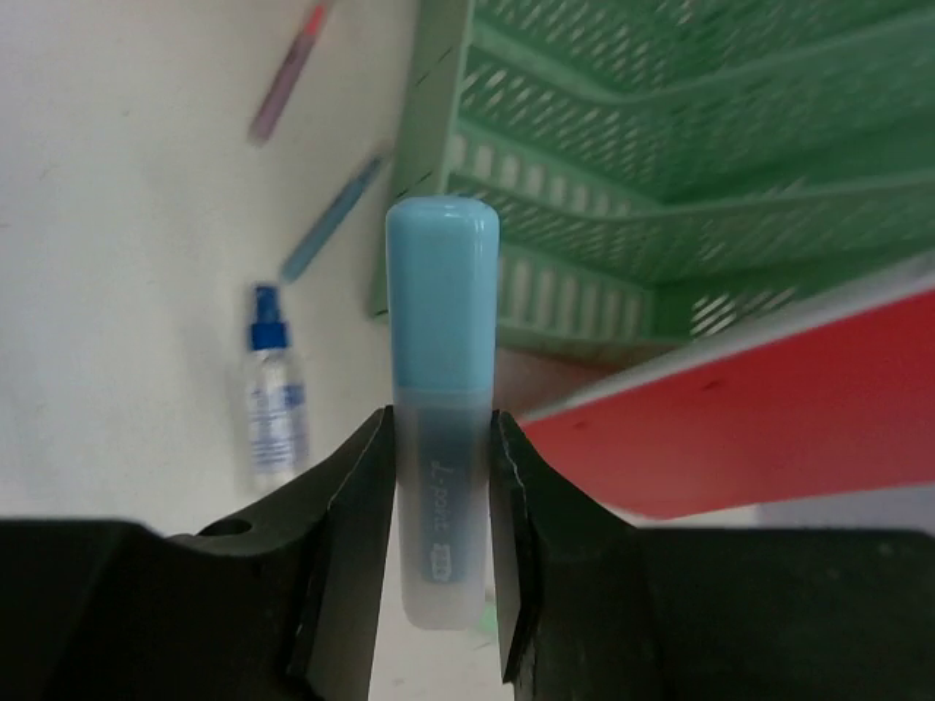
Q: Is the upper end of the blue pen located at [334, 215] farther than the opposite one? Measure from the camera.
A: yes
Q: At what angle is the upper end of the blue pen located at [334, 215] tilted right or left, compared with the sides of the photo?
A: right by 38 deg
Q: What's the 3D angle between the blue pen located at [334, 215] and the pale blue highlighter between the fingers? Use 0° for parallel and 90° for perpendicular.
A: 54 deg
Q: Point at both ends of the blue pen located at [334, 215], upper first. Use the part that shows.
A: [387, 149] and [283, 281]
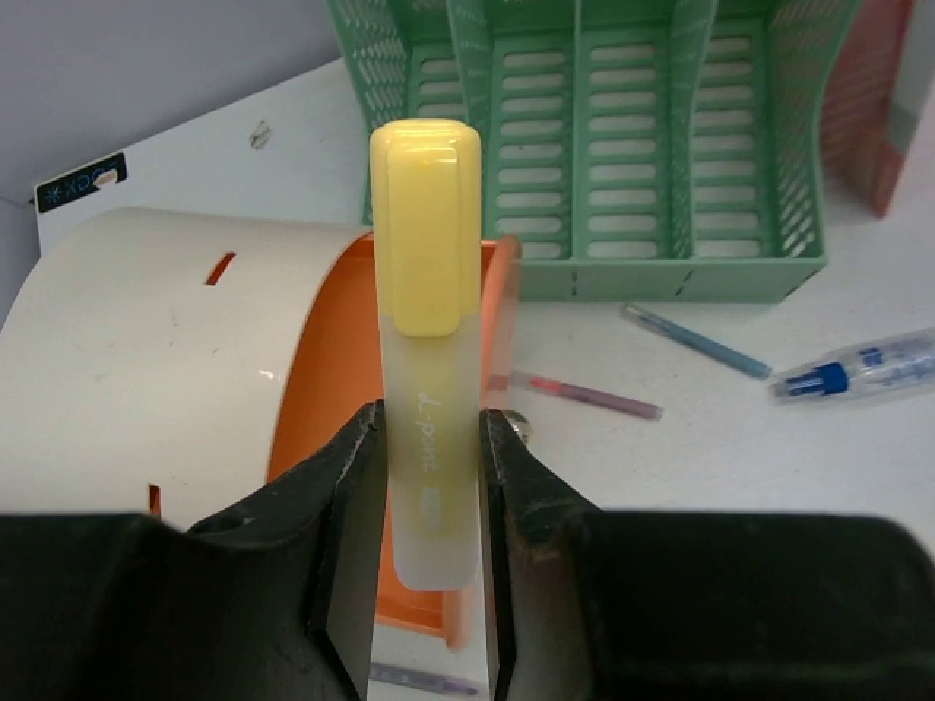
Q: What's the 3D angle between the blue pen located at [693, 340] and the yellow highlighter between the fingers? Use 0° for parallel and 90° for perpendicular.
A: 72 deg
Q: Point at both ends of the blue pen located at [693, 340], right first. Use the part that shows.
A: [770, 375] and [623, 307]
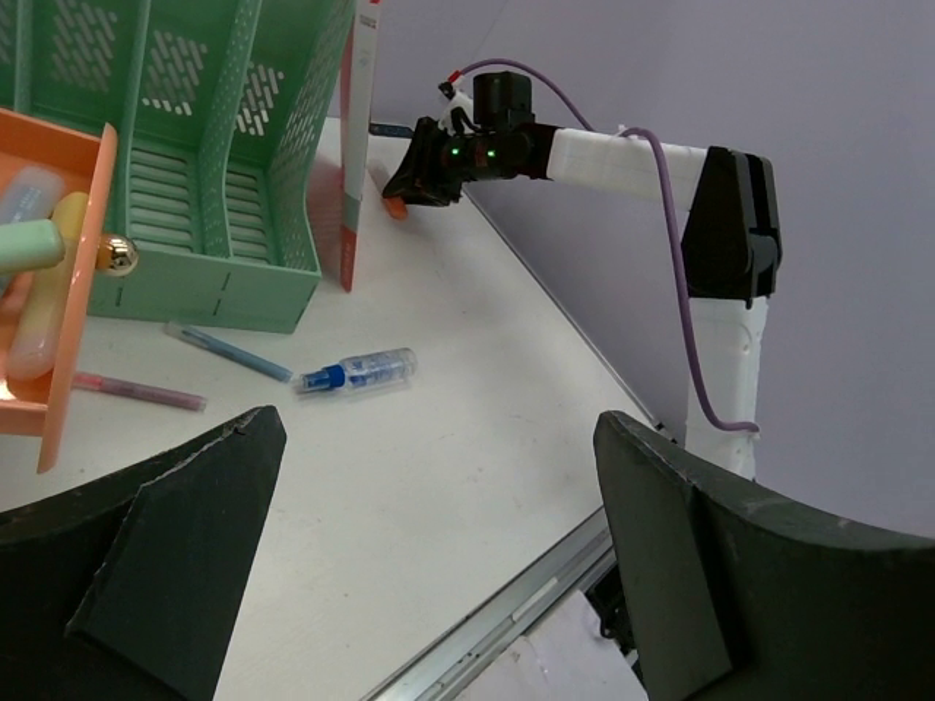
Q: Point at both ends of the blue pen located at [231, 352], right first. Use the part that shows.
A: [291, 378] and [166, 325]
